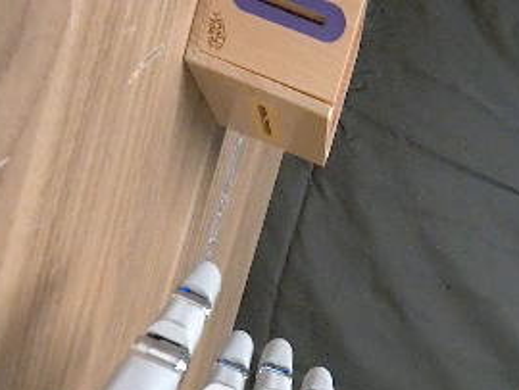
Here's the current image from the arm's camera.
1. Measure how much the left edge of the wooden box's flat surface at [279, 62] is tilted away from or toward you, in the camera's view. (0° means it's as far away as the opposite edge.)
away by 1°
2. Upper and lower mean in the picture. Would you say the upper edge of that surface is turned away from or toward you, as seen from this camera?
away
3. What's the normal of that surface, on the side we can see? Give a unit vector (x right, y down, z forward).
(-0.06, -0.22, -0.97)
